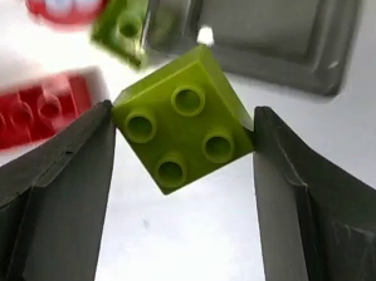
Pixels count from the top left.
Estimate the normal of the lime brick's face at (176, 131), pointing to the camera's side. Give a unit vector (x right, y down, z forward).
x=-0.12, y=0.38, z=-0.92
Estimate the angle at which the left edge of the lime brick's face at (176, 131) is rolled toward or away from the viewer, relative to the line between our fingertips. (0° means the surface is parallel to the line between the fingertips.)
Away by 5°
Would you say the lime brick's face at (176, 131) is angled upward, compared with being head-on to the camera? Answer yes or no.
No
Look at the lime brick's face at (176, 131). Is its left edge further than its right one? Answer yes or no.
Yes
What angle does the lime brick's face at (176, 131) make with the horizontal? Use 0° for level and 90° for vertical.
10°
